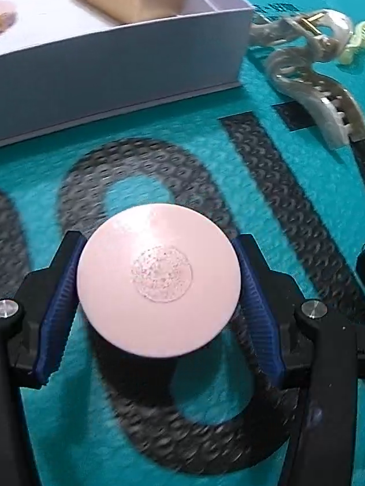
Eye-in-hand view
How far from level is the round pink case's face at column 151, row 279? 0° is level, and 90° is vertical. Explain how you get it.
Normal (right, down, forward): (0.11, -0.34, -0.93)
Up: (0.10, -0.42, -0.90)
Result: 5°
